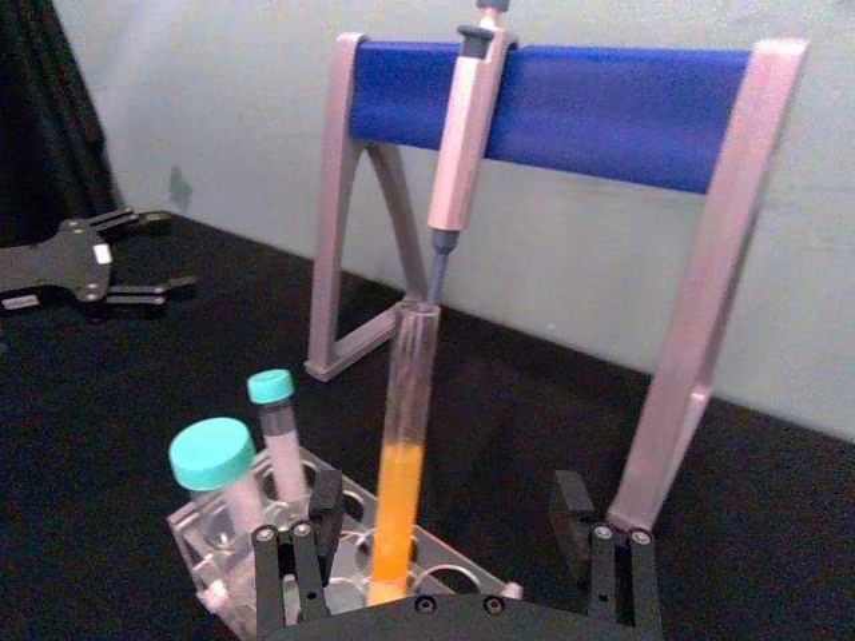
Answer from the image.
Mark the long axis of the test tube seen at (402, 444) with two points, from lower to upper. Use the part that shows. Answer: (384, 605) and (419, 302)
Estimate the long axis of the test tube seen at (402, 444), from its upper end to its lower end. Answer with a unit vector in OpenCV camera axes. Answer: x=-0.11, y=0.96, z=0.25
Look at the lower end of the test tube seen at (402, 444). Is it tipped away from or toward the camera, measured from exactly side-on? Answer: away from the camera
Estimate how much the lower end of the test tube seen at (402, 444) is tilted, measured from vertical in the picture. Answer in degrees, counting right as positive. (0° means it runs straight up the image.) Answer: -6
